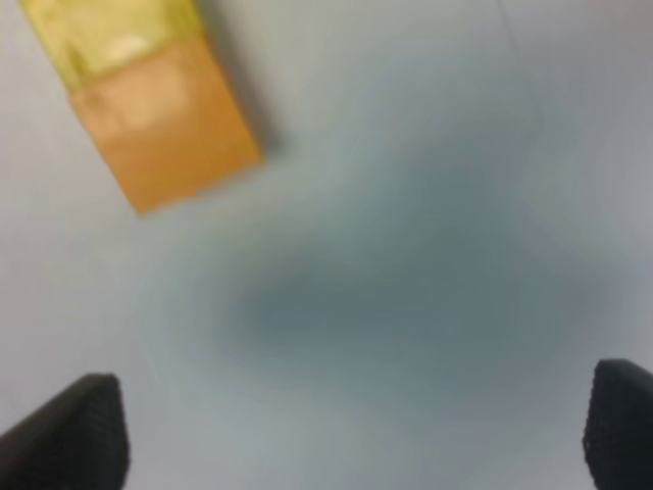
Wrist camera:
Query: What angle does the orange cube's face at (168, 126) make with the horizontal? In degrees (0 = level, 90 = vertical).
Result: 5°
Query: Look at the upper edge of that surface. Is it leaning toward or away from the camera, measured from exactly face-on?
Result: toward
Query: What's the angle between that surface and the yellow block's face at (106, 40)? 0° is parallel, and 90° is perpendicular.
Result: 1°
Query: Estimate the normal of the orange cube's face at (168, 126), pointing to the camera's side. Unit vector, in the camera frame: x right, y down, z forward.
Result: [0.15, 0.32, -0.94]
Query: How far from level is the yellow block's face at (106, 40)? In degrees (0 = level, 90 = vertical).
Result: 6°
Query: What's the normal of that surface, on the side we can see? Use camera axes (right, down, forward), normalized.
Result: [0.12, 0.33, -0.94]
